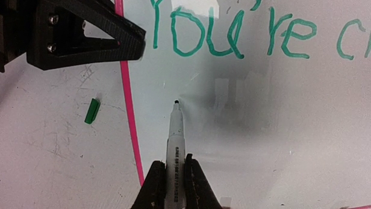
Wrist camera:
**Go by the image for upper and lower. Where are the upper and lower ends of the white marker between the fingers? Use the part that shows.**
<177, 100> and <174, 208>

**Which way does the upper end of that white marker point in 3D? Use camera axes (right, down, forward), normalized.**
[-0.02, -0.58, 0.81]

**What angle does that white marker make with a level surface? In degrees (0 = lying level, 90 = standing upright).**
31°

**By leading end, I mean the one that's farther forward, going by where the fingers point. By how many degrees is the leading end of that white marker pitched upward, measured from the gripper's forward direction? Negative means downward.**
-2

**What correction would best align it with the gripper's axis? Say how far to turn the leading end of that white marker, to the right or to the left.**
Turn it 1° to the left

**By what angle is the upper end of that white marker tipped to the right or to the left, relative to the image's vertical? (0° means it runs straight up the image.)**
1° to the right

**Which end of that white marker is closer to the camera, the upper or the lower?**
The lower end

